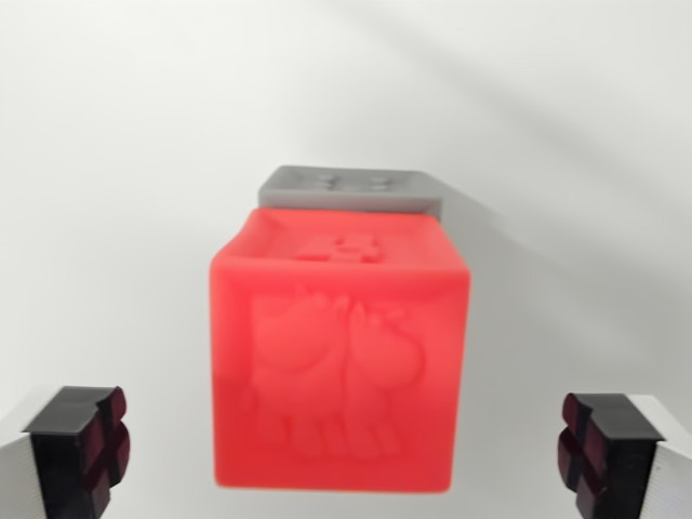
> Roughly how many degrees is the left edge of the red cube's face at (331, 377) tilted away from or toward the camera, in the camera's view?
0 degrees
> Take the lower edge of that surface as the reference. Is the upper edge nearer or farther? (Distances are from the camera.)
nearer
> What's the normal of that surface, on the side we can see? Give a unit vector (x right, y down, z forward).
(0.03, 0.23, -0.97)
